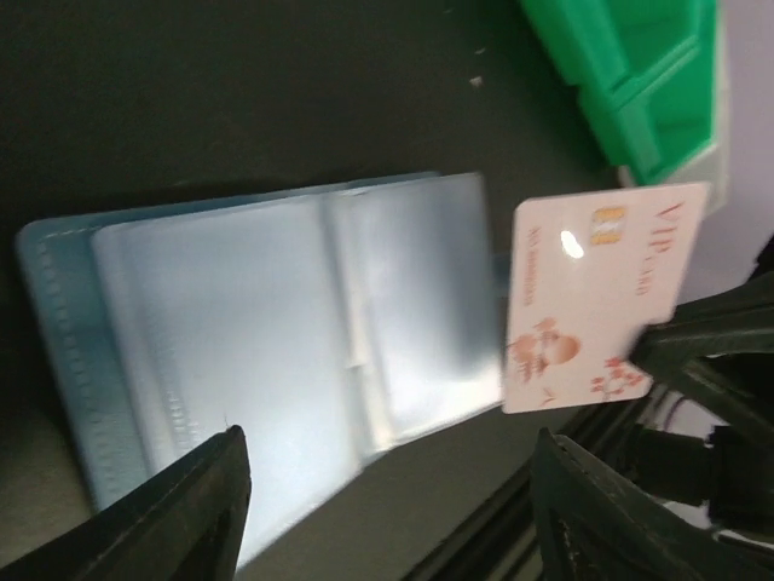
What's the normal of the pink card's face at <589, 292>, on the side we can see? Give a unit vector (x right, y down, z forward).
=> (0.06, 0.54, -0.84)
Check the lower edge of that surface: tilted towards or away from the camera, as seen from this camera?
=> away from the camera
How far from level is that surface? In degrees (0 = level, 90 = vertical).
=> 54 degrees
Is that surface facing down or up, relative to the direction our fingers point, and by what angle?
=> 8 degrees down
